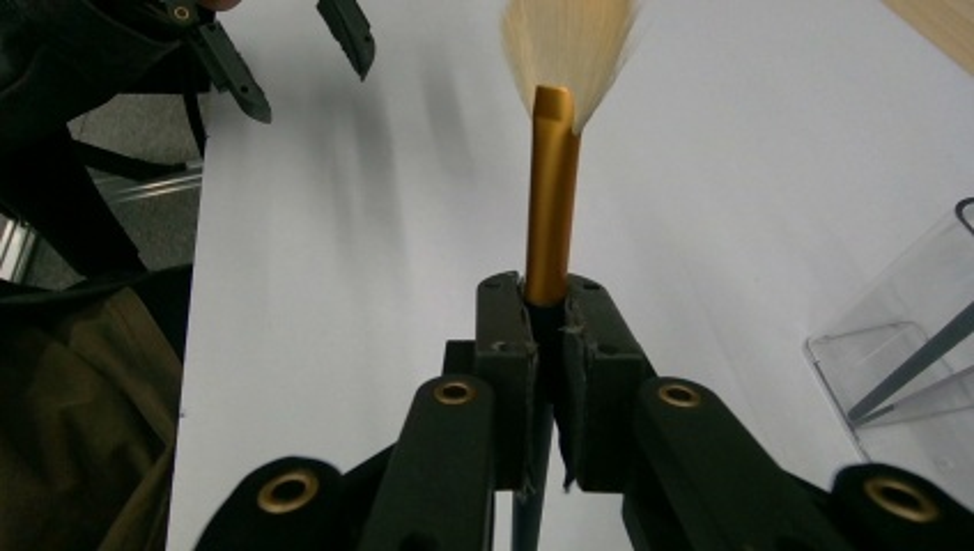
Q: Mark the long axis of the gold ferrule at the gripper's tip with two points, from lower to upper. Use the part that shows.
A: column 545, row 305 and column 560, row 88
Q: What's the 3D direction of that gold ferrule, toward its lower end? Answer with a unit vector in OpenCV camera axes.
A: (-0.01, 0.90, 0.43)
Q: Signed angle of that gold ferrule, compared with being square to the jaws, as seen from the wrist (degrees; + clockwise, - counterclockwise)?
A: 0
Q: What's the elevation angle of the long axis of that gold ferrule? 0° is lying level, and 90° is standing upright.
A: 58 degrees
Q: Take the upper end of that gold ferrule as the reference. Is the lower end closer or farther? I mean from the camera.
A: farther
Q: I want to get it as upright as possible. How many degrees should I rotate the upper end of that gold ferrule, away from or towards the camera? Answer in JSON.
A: {"turn": "towards", "degrees": 32}
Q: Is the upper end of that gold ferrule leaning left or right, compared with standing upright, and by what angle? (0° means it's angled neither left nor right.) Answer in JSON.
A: {"direction": "right", "degrees": 1}
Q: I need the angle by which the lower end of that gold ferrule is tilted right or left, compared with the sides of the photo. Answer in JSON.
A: {"direction": "left", "degrees": 4}
